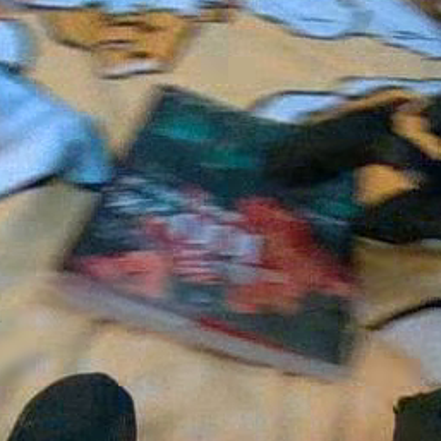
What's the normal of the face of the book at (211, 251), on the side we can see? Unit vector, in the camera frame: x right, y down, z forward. [0.24, -0.77, -0.59]
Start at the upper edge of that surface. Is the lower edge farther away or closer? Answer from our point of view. closer
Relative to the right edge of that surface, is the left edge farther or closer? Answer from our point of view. closer
